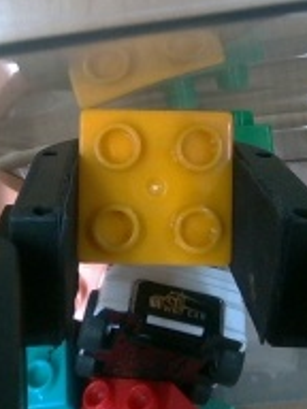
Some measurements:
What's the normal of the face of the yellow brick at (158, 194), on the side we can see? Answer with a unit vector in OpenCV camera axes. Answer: (0.05, 0.09, -1.00)
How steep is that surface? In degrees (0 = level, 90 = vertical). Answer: 3°
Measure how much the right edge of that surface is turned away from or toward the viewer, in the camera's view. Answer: 3° away
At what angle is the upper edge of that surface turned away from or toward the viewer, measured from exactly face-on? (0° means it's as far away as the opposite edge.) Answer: 4° toward
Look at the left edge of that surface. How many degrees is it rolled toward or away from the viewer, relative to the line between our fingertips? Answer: 4° away
